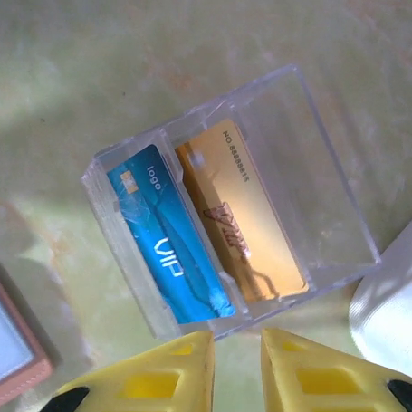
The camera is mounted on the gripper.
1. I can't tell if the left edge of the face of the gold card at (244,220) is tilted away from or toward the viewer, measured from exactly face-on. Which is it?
away
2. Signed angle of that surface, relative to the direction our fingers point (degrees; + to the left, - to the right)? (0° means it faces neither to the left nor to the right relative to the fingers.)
28
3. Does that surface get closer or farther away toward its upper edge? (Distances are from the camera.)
closer
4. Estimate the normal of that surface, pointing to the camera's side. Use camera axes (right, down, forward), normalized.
[-0.53, 0.24, -0.81]
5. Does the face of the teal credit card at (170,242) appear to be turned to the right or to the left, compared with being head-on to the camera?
left
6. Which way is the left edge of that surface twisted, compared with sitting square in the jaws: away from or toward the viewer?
away
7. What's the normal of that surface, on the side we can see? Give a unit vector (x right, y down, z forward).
[-0.54, 0.28, -0.80]
